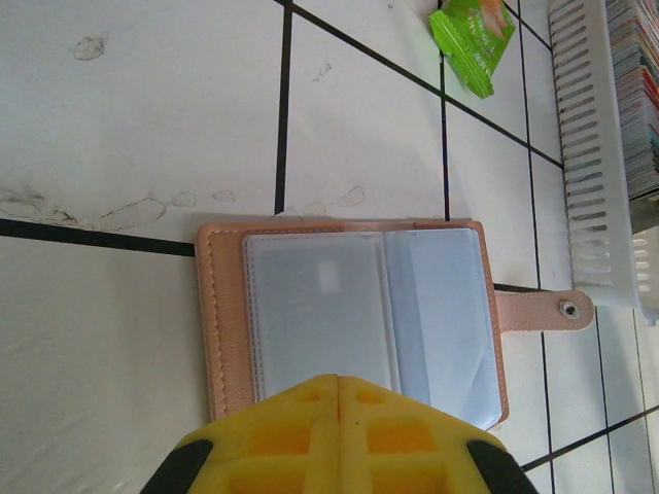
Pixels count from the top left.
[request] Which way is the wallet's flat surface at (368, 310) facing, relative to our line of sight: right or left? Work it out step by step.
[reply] Normal (right, down, forward): [0.63, -0.12, -0.77]
Result: Right.
